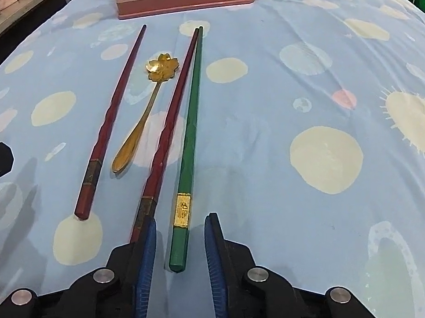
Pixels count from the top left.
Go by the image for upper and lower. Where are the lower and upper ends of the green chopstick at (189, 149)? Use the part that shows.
(176, 272) and (201, 27)
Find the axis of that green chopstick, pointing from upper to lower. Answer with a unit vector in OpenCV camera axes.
[-0.02, 0.78, -0.62]
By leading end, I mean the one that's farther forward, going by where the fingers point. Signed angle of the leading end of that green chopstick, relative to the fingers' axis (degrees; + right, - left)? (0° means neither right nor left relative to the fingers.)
7
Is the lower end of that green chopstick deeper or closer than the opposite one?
closer
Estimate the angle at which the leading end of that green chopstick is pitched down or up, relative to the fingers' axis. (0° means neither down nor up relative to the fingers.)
up by 36 degrees
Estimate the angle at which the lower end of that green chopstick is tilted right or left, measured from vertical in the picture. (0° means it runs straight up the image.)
left by 6 degrees
